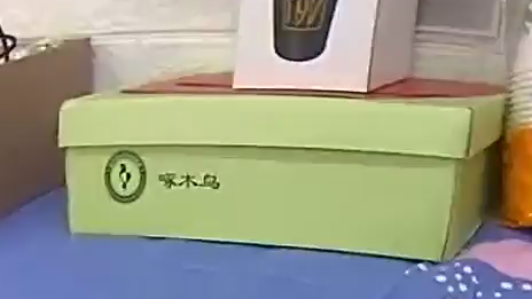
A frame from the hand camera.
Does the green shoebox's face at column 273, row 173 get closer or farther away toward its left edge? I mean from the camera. farther away
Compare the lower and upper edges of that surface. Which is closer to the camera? the upper edge
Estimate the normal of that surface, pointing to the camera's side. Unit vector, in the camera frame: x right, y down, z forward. [-0.42, 0.18, -0.89]
